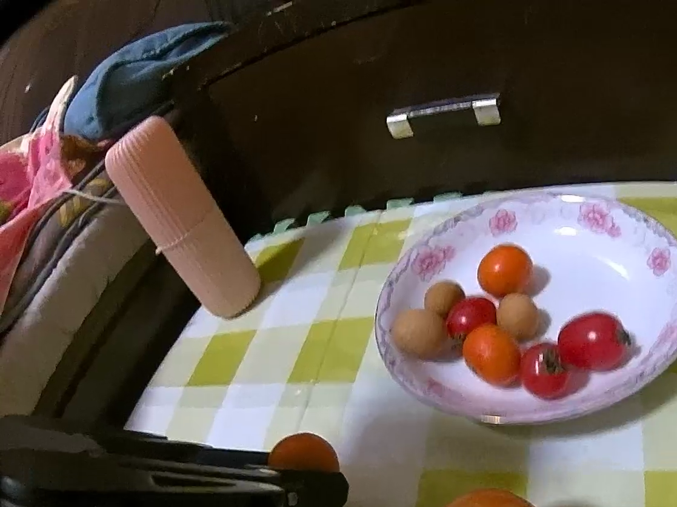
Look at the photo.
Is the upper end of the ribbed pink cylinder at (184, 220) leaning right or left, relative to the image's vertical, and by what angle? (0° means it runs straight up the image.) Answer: 29° left
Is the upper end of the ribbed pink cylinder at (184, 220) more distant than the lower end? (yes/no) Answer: no
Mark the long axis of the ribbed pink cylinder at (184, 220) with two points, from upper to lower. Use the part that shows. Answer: (136, 126) and (241, 314)
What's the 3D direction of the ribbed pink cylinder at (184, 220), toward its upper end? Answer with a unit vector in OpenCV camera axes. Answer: (-0.34, -0.80, -0.50)
